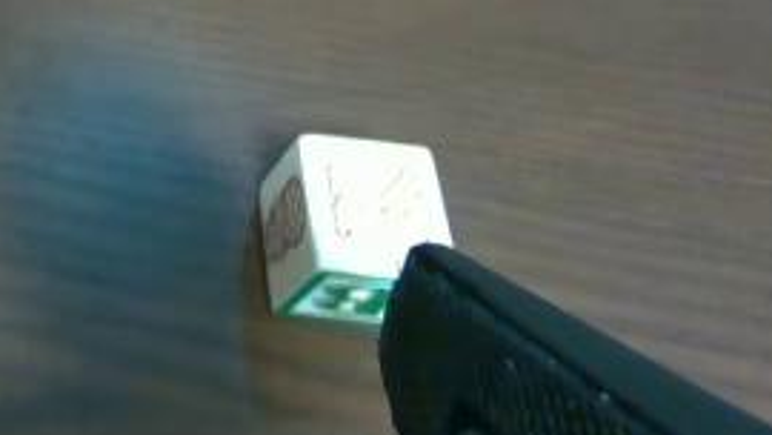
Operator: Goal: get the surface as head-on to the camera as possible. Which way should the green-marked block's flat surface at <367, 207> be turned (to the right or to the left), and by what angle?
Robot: Turn it left by 23°.
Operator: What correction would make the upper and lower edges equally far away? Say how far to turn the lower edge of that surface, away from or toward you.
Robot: Turn it away from me by 23°.
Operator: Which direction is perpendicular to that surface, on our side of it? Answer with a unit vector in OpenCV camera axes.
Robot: x=0.38, y=-0.36, z=-0.85
